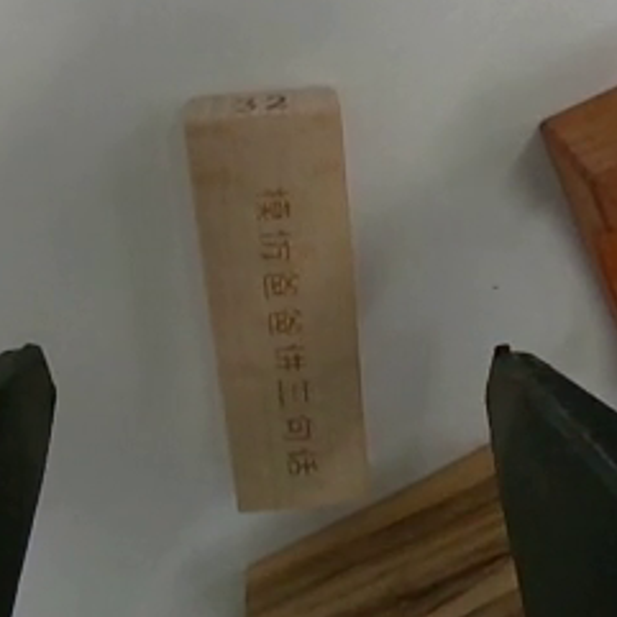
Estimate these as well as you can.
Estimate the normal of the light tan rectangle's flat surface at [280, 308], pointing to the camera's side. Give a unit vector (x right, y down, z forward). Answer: x=0.02, y=0.44, z=-0.90
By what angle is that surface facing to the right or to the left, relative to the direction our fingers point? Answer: 1° right
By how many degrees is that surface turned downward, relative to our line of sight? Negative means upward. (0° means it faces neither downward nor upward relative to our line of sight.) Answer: 26
